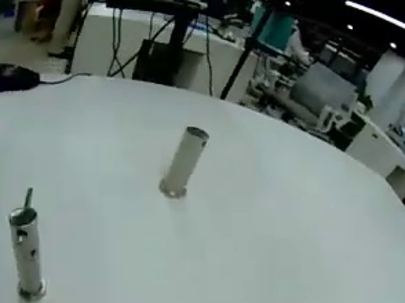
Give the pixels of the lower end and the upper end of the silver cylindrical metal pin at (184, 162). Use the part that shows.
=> (168, 196) and (200, 128)
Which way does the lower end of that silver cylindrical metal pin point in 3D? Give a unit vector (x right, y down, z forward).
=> x=-0.40, y=0.81, z=0.42
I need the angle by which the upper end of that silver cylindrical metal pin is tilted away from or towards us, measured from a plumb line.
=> Away by 1°
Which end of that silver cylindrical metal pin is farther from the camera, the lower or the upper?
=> Lower
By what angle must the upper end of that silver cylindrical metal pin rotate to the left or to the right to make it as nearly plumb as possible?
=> Turn it left by 1°
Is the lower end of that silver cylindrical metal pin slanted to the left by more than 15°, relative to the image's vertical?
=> Yes
